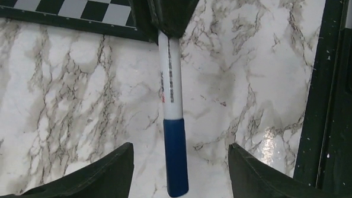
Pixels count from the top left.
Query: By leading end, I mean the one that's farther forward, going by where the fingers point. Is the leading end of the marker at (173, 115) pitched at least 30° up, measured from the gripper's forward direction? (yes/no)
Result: yes
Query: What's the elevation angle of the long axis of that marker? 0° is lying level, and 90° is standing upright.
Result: 27°
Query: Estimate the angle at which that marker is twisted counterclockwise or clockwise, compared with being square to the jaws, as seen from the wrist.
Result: counterclockwise by 3°
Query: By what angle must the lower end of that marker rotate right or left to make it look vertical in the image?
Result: turn it left by 3°
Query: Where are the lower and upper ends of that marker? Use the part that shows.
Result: (177, 197) and (169, 31)
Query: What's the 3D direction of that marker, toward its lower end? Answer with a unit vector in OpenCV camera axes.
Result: [0.04, 1.00, 0.06]
